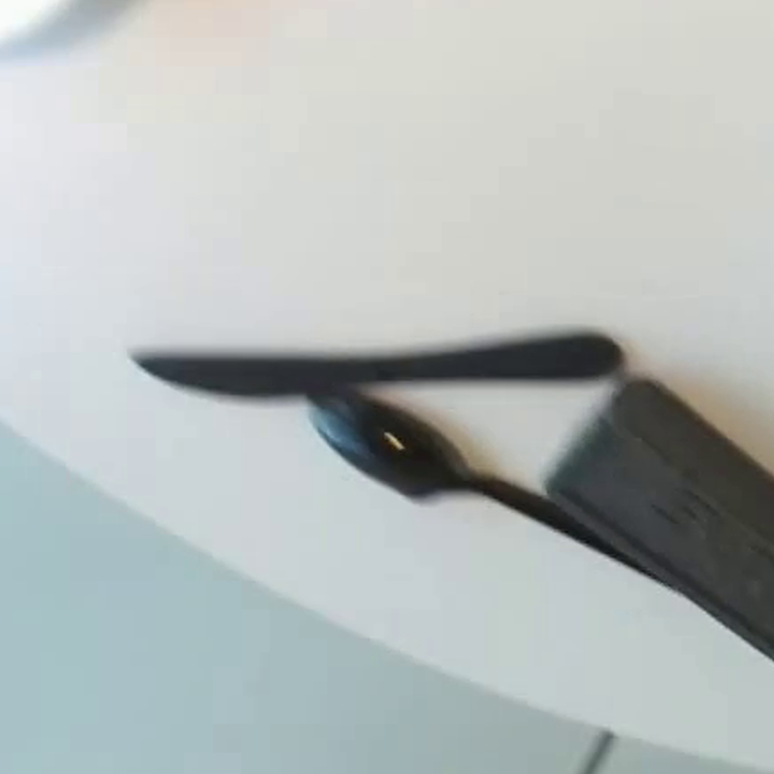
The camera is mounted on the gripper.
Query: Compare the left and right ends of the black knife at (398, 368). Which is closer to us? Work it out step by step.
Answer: Ends: right (623, 355); left (136, 384)
Axis, left to right (right, down, forward): (0.80, -0.08, -0.59)
Result: the right end
